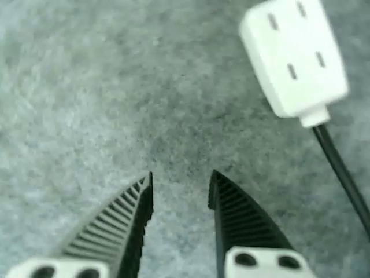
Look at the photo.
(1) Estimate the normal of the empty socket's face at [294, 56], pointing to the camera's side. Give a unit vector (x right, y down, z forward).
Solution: x=-0.10, y=0.09, z=-0.99
